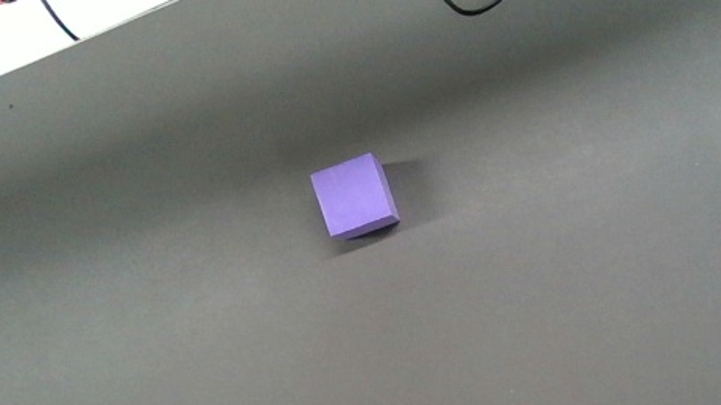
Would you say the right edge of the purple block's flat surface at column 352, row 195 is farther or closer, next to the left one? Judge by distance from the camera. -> closer
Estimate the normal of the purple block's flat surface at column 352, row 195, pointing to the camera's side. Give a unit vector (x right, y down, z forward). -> (-0.20, -0.12, -0.97)
